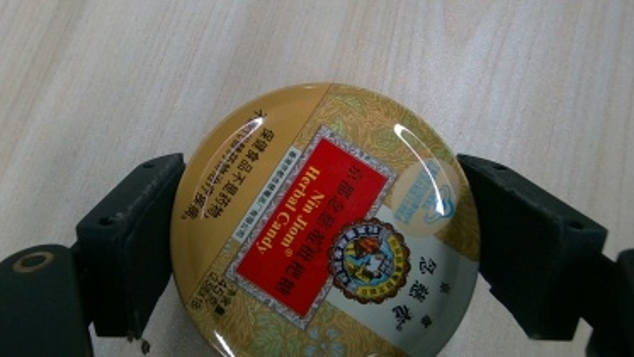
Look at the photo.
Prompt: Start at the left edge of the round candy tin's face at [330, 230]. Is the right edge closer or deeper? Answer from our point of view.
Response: Deeper.

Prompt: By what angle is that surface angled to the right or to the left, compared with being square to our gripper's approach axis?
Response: To the right by 2 deg.

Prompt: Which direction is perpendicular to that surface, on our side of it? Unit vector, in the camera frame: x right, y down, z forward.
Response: x=0.11, y=-0.12, z=-0.99

